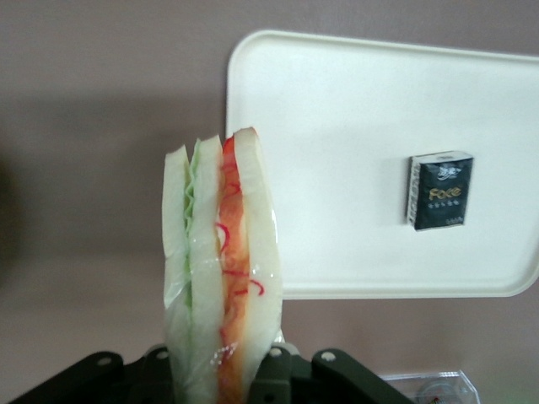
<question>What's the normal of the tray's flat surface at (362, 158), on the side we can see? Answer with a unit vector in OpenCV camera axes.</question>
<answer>x=0.10, y=0.36, z=-0.93</answer>
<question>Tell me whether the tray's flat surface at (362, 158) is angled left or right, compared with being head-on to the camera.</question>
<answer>Right</answer>
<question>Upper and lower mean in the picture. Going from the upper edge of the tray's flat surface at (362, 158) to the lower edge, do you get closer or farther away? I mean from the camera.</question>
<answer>Farther away</answer>
